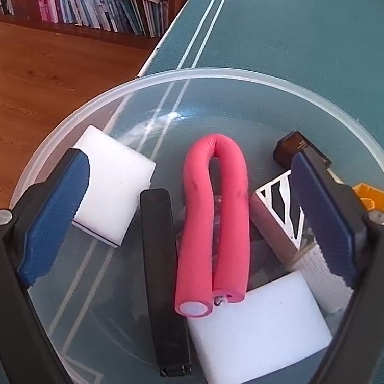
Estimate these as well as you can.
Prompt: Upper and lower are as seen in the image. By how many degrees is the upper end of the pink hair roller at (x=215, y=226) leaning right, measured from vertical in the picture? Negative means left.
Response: 1

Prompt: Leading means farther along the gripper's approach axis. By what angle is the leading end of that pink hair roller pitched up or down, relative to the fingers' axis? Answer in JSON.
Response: {"direction": "up", "degrees": 10}

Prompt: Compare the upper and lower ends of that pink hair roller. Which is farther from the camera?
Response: the upper end

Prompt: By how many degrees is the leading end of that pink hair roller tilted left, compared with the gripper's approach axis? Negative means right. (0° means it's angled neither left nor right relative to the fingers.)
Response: -4

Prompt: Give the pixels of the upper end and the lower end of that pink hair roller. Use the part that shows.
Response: (x=216, y=134) and (x=213, y=317)

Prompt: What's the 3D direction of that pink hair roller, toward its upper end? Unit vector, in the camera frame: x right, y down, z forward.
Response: x=0.06, y=-0.74, z=0.67

